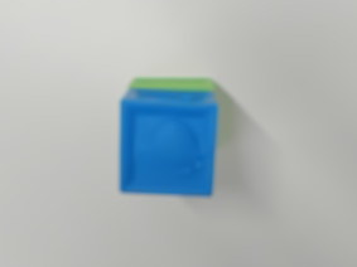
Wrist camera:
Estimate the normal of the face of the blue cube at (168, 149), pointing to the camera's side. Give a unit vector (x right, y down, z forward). x=0.03, y=0.09, z=-1.00
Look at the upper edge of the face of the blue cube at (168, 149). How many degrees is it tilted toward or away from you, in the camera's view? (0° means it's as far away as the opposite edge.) 7° toward me.
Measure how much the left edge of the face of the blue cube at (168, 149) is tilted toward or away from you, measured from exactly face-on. 1° toward me.
